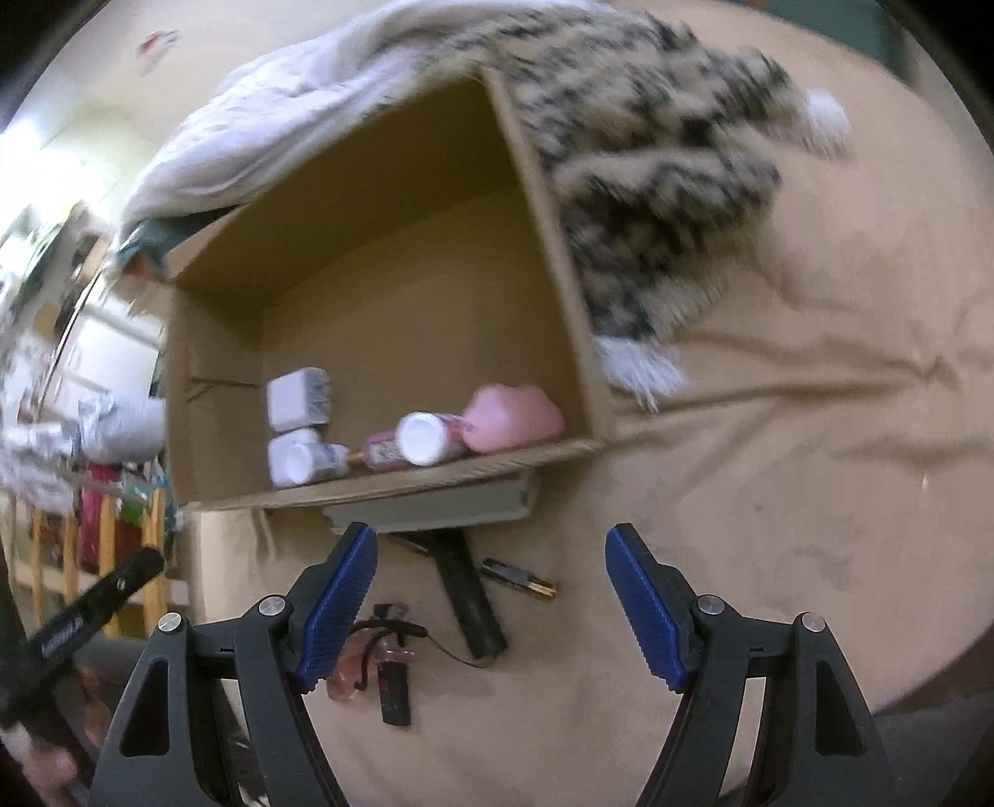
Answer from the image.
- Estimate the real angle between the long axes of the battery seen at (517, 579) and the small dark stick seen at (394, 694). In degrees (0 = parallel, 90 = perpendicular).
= 65°
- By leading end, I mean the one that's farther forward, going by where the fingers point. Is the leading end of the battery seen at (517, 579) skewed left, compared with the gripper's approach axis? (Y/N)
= Y
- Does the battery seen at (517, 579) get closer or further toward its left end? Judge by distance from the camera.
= further
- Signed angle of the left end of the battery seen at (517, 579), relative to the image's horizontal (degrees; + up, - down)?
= 22
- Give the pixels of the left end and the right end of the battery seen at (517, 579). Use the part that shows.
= (478, 563) and (556, 594)
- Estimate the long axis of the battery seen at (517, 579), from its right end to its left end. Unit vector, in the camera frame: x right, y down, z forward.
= (-0.86, -0.17, 0.49)
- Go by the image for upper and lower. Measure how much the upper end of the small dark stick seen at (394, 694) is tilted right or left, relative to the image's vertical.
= 6° left
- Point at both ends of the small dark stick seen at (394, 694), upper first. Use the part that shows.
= (391, 661) and (398, 727)
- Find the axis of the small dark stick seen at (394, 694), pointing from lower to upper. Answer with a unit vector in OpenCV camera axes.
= (-0.07, -0.90, 0.43)
